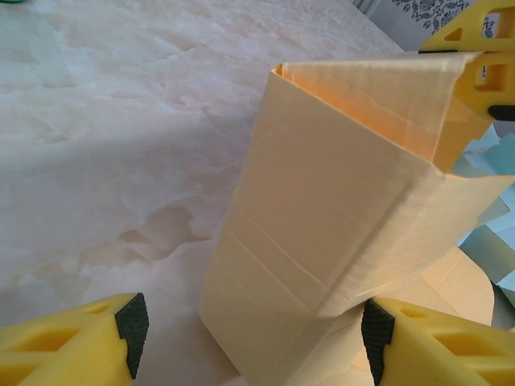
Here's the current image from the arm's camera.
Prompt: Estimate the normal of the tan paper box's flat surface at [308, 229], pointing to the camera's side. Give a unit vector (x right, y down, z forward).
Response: x=-0.68, y=0.21, z=-0.70

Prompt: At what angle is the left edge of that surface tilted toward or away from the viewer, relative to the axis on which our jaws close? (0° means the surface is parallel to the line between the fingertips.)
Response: away by 43°

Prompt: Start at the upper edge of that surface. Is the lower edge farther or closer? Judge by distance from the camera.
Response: farther

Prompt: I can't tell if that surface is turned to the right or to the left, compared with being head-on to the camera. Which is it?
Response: left

